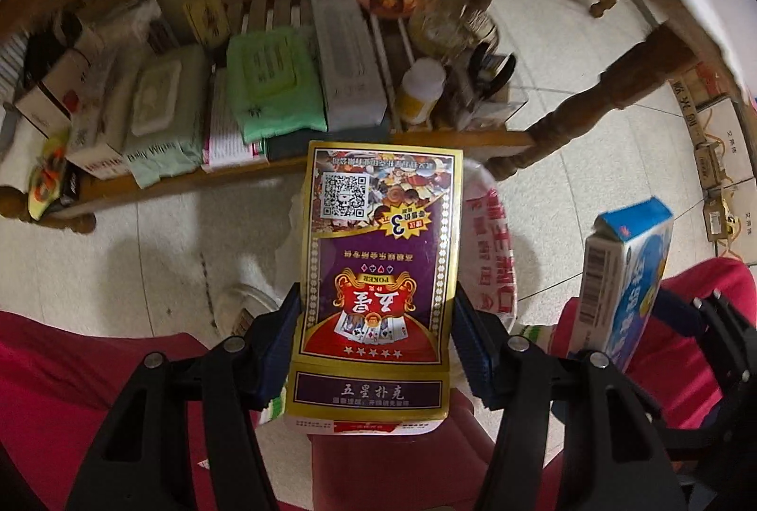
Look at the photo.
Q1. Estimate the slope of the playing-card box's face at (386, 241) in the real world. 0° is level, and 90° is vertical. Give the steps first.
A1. Normal (right, down, forward): x=-0.01, y=0.09, z=-1.00
Up: x=0.15, y=-0.03, z=-0.99
Result: 12 degrees

